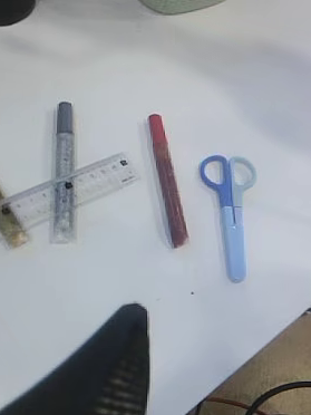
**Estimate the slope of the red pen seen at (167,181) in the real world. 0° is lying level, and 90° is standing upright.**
0 degrees

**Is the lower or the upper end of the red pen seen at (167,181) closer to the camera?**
Lower

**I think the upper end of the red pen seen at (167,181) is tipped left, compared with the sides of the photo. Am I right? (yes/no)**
Yes

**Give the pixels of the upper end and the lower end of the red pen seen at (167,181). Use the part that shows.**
(153,114) and (181,246)

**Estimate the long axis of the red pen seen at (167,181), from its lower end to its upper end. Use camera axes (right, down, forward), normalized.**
[-0.17, -0.87, 0.47]

